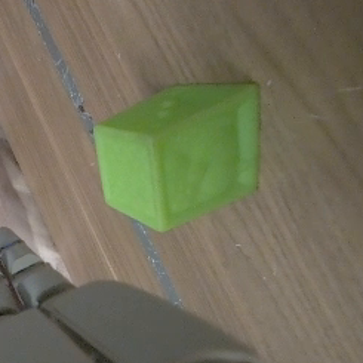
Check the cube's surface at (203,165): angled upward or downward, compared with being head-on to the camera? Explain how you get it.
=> Normal (right, down, forward): [0.66, 0.22, -0.72]
Result: Downward
